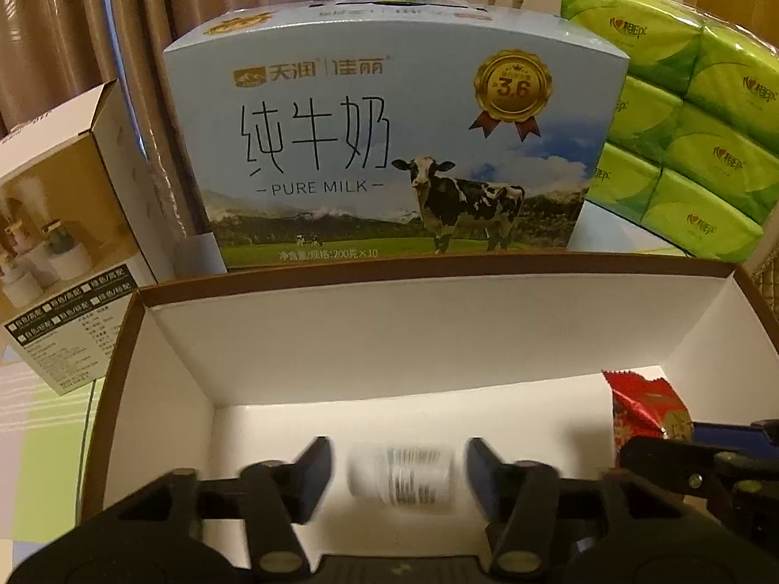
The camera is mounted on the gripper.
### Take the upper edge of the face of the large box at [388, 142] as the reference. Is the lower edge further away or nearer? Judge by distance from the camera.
Further away.

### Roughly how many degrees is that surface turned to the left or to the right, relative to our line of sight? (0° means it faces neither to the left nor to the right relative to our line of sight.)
Right by 1°.

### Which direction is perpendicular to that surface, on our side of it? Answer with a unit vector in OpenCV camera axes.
[0.03, 0.72, -0.69]

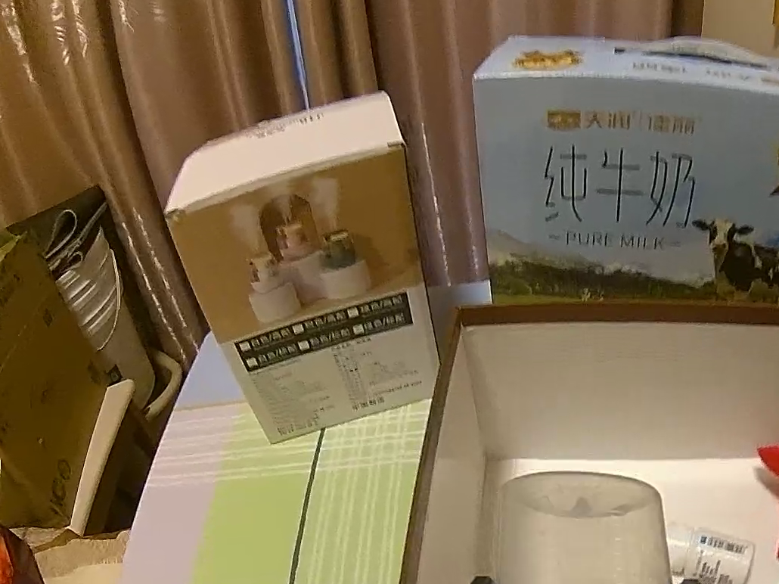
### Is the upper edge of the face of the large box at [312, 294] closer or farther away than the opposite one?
Closer.

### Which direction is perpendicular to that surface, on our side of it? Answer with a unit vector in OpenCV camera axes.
[0.12, 0.53, -0.84]

